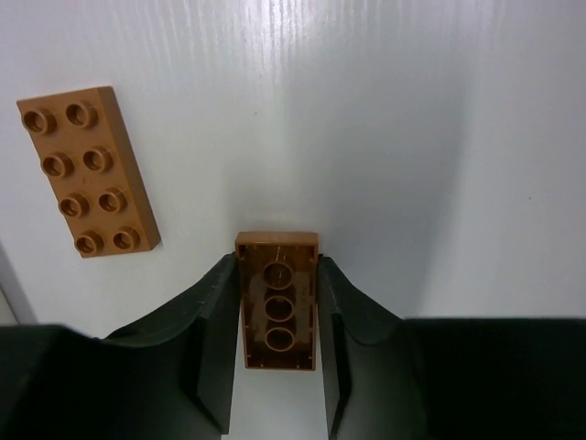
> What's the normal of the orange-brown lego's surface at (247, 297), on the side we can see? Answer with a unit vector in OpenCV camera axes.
x=-0.06, y=0.36, z=-0.93
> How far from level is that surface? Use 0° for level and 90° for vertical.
2 degrees
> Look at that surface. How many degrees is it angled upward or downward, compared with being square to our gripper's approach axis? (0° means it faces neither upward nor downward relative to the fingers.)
Upward by 29 degrees
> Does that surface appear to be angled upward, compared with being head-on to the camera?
No
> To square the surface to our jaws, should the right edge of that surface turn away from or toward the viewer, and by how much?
Turn it away from the viewer by 3 degrees
